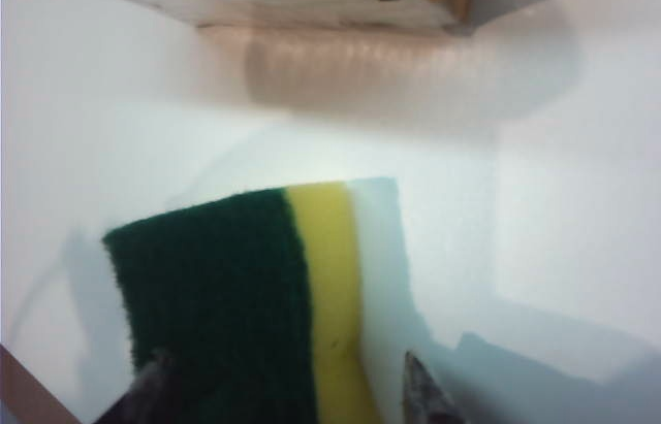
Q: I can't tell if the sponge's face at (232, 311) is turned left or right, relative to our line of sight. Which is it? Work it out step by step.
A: Normal (right, down, forward): [-0.55, 0.10, -0.83]
Result: left
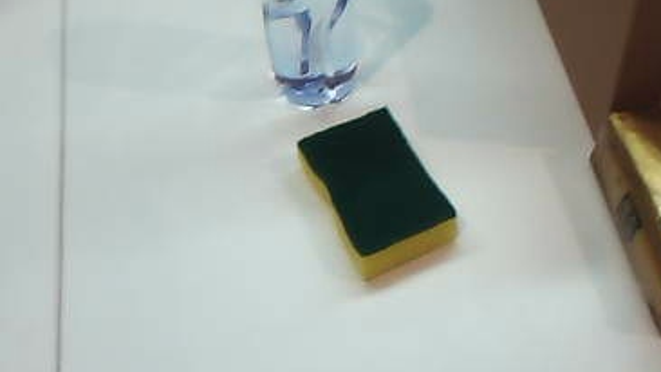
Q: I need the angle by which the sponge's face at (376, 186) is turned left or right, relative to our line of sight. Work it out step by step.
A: Normal (right, down, forward): [-0.07, -0.55, -0.83]
Result: left by 2°
